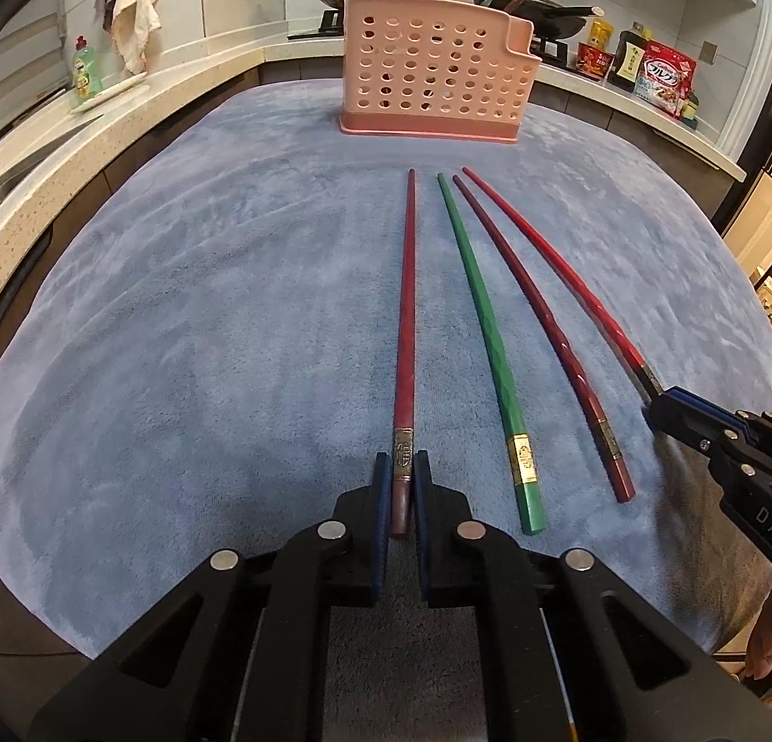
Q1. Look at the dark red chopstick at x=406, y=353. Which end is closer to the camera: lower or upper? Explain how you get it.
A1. Ends: lower x=399, y=538; upper x=411, y=169
Axis, upper to lower (right, down, forward): x=-0.06, y=0.87, z=-0.50
Result: Lower.

